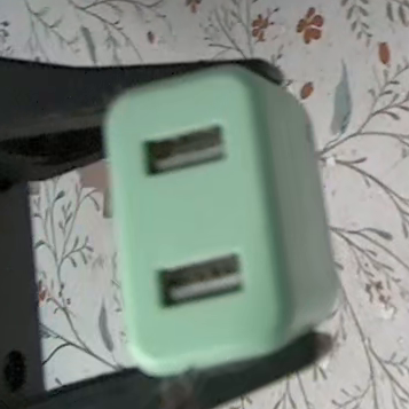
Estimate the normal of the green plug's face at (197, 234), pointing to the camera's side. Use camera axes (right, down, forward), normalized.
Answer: x=-0.30, y=-0.02, z=-0.95
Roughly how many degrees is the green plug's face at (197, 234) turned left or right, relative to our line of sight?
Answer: left by 18 degrees
